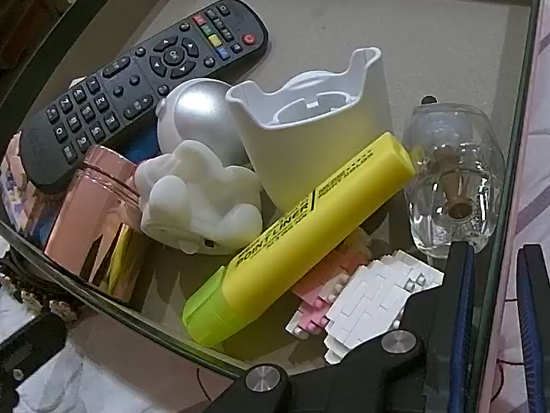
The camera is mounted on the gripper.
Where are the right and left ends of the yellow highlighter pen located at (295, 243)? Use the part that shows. (404, 149) and (192, 338)
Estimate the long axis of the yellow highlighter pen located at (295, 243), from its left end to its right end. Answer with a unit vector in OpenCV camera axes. [0.69, -0.61, -0.39]
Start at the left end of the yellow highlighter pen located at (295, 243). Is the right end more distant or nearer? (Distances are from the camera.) nearer
